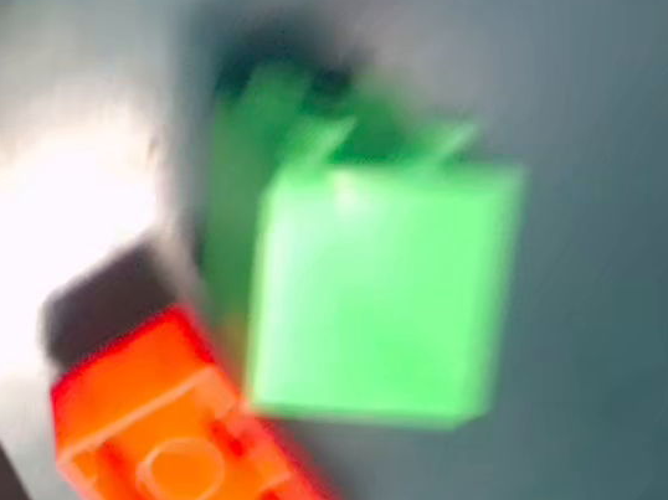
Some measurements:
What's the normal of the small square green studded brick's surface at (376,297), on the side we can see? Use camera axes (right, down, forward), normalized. [0.33, 0.46, -0.83]
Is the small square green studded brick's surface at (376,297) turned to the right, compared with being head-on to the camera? yes
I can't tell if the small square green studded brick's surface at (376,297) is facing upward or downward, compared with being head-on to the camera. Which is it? down
